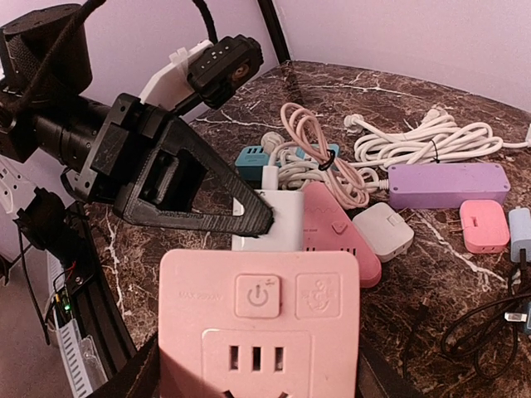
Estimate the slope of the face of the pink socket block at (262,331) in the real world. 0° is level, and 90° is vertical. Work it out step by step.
Normal (right, down, forward): x=0.02, y=-0.26, z=-0.97
Up: x=-0.29, y=-0.67, z=-0.68
Result: 35°
